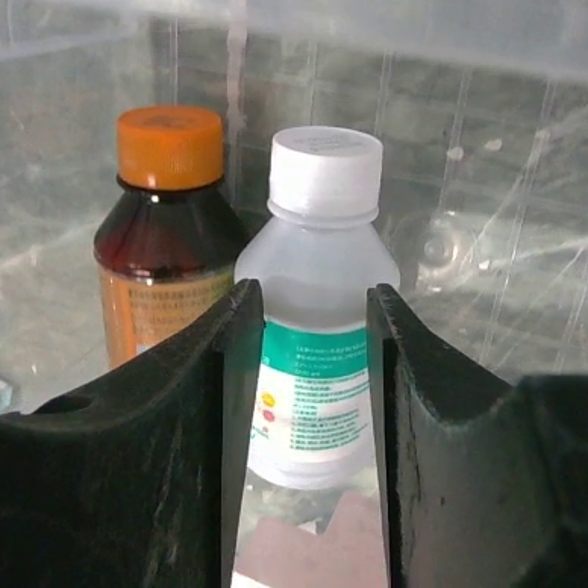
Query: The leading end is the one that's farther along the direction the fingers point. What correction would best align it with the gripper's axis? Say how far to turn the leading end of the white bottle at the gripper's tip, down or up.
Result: turn it down by 52°
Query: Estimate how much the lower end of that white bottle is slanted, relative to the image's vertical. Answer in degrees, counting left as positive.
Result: 2
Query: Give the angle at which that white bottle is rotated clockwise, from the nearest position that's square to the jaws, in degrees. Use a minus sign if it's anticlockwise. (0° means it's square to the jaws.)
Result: 3
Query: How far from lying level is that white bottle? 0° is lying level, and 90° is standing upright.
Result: 11°
